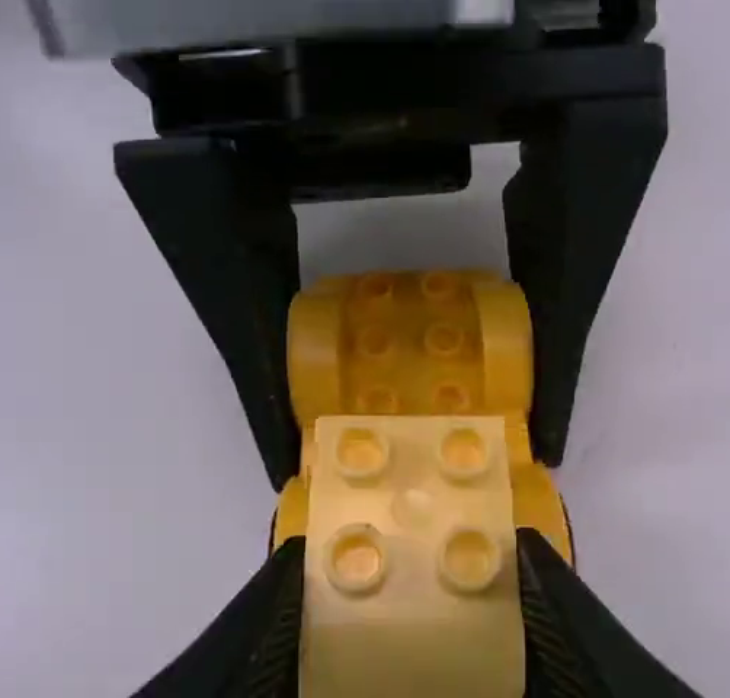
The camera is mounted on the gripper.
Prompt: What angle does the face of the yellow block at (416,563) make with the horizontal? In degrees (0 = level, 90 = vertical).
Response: 1 degree

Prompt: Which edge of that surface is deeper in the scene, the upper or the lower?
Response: The upper edge

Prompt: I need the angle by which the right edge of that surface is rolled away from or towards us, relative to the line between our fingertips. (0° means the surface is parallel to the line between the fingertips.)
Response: 0 degrees

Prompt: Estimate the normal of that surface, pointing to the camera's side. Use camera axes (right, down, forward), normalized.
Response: x=-0.09, y=-0.51, z=-0.85

